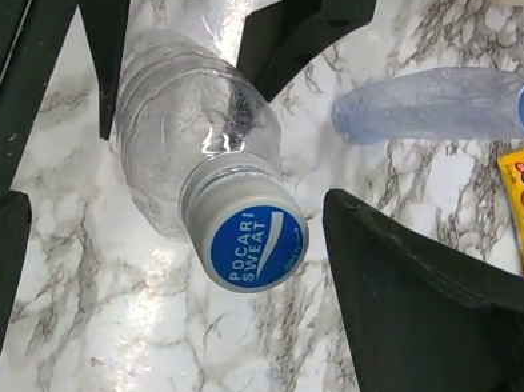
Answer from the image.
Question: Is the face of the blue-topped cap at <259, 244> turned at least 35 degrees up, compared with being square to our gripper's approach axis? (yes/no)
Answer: no

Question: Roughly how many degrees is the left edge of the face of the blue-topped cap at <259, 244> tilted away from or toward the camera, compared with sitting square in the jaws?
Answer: toward by 10 degrees

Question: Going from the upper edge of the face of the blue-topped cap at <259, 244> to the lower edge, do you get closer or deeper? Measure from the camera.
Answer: deeper

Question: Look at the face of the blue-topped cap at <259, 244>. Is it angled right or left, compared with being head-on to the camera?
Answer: right

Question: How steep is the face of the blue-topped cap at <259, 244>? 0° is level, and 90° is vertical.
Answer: 27 degrees

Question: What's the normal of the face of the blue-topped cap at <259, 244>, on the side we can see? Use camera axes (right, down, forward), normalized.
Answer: x=0.28, y=0.53, z=-0.80

